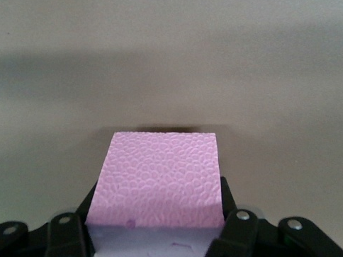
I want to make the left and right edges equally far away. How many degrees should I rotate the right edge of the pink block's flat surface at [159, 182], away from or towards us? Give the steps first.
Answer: Normal (right, down, forward): x=-0.02, y=-0.76, z=-0.64
Result: turn it away from us by 3 degrees
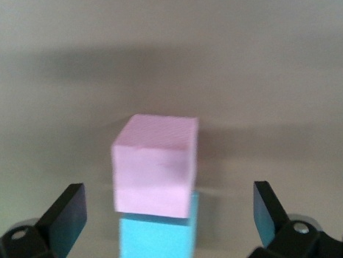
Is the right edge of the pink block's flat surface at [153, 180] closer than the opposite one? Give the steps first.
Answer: Normal (right, down, forward): x=-0.17, y=0.44, z=-0.88
Result: yep
